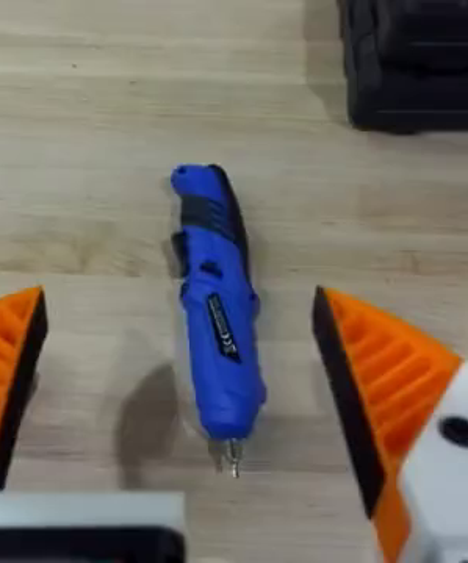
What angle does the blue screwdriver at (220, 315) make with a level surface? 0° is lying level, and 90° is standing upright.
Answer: 2 degrees
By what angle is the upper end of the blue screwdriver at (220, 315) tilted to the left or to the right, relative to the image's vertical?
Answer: 5 degrees to the left
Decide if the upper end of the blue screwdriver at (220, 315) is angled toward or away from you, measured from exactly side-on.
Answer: away from me
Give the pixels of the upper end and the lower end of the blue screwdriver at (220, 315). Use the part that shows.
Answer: (206, 162) and (236, 476)
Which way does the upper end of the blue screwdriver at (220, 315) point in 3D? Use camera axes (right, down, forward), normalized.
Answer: [-0.10, -0.94, 0.33]
